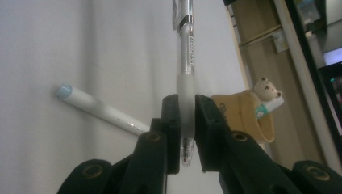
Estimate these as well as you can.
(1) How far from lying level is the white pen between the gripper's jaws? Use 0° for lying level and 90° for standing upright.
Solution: 9°
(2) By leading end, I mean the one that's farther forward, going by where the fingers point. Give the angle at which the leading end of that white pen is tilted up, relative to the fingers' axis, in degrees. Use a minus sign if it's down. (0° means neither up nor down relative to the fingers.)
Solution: 64
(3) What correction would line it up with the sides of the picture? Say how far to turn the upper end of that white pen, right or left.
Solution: turn it 1° right
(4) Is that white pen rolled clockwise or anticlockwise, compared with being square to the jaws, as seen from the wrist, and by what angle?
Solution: 1° anticlockwise
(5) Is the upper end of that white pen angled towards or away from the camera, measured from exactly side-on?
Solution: away
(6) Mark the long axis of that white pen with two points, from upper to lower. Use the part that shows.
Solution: x=184, y=0 and x=187, y=166
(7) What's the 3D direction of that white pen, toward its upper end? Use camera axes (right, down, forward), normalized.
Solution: x=-0.01, y=-0.99, z=0.15
